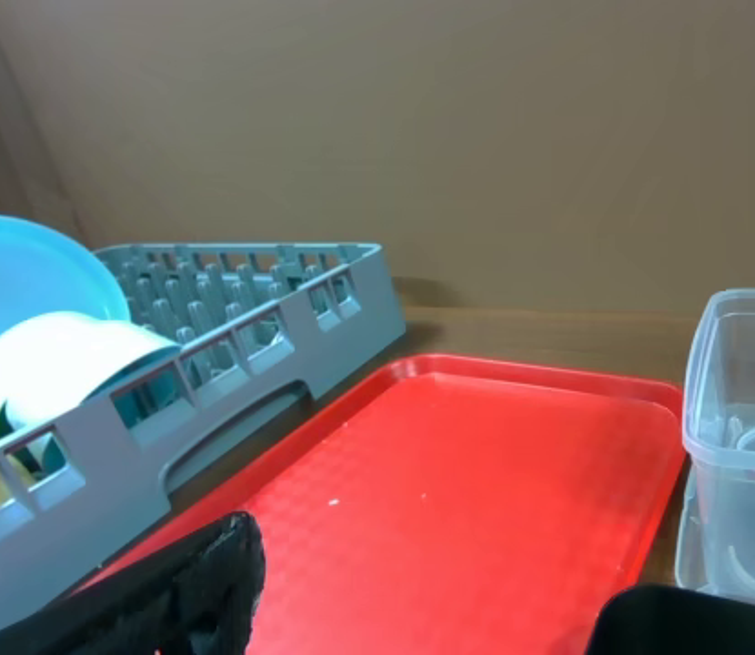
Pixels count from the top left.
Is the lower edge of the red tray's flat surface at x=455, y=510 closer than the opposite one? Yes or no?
yes
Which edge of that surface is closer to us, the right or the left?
the right edge
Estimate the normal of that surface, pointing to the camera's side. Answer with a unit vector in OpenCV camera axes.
[-0.23, -0.90, -0.37]
